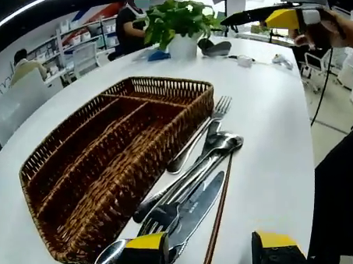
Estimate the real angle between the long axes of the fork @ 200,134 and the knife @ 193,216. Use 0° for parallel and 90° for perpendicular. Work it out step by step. Ends: upper 231,97; lower 169,172
Axis, lower to upper (right, down, forward): [0.55, -0.57, 0.61]
Other ends: upper 221,170; lower 164,260
Other axis, lower to upper: [0.58, -0.56, 0.60]
Result: 2 degrees.
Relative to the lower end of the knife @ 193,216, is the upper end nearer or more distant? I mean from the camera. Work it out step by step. Ends: upper 221,170; lower 164,260
Axis, lower to upper (right, down, forward): [0.58, -0.56, 0.60]
Result: More distant.
